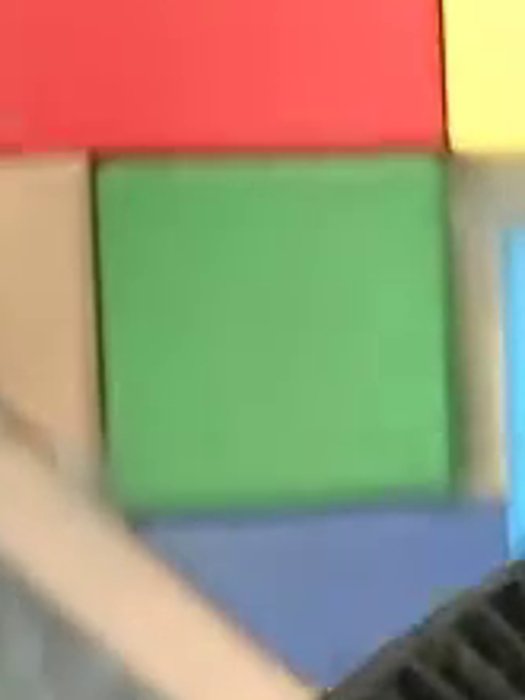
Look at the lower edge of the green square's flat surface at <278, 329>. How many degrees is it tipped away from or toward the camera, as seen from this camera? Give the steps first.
Normal (right, down, forward): (-0.21, -0.02, -0.98)
Result: 2 deg toward the camera.
